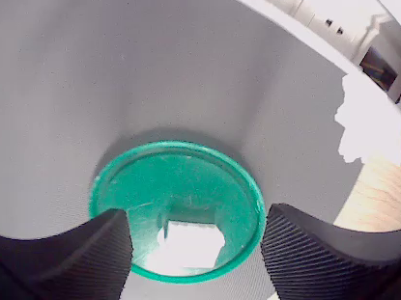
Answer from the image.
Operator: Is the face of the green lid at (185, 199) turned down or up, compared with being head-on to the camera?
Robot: down
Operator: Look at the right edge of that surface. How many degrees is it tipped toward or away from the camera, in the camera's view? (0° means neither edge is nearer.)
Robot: away by 4 deg
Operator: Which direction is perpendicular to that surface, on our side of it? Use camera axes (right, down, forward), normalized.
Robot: [0.12, 0.11, -0.99]
